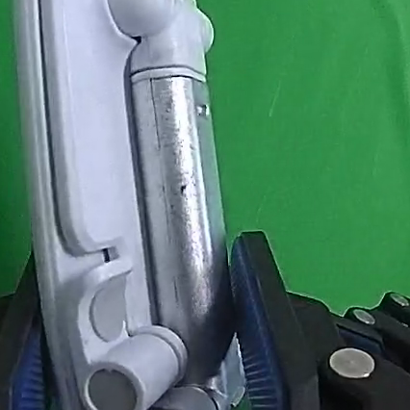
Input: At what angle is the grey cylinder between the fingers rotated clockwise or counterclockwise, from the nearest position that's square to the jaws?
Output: 9 deg counterclockwise
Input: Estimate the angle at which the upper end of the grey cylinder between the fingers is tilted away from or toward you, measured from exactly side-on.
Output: 5 deg toward me
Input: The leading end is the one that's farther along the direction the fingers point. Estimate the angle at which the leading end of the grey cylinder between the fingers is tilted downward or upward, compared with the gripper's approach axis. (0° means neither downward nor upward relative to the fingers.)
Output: 66 deg upward
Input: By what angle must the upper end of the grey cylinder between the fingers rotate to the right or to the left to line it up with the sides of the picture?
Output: turn it 8 deg to the right
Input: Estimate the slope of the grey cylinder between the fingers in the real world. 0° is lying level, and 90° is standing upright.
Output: 14 deg
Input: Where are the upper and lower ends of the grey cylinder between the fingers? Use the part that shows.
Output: (163, 70) and (205, 384)
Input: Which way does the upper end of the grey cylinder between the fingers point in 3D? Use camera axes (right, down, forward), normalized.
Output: (-0.14, -0.99, -0.05)
